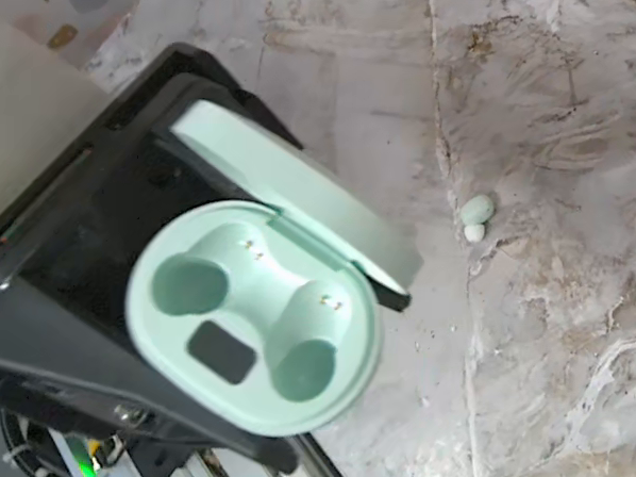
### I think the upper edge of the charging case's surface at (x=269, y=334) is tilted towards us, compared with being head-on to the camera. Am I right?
No

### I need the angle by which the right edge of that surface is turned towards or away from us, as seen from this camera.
16 deg towards us

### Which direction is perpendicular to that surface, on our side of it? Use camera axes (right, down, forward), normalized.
[-0.22, -0.33, -0.92]

